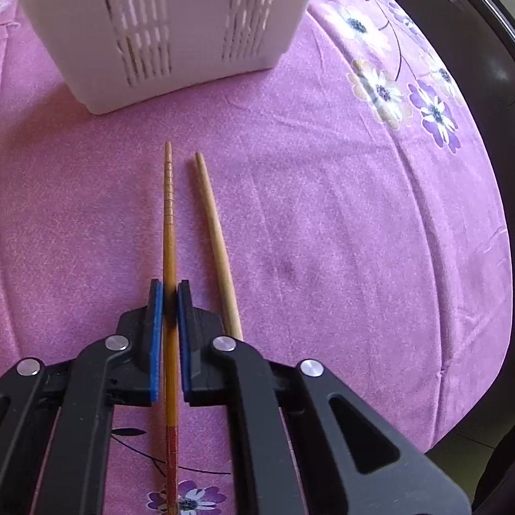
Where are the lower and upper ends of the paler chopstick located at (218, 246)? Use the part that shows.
(235, 341) and (197, 151)
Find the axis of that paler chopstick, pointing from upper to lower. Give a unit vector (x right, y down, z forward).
(0.21, 0.98, -0.03)
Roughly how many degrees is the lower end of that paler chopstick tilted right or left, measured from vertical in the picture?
11° right.
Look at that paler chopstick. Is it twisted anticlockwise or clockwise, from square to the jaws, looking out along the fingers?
Anticlockwise.
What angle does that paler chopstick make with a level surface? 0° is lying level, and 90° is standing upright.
0°.
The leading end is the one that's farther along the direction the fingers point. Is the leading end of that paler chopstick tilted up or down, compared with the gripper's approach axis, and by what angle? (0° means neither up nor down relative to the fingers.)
62° up.
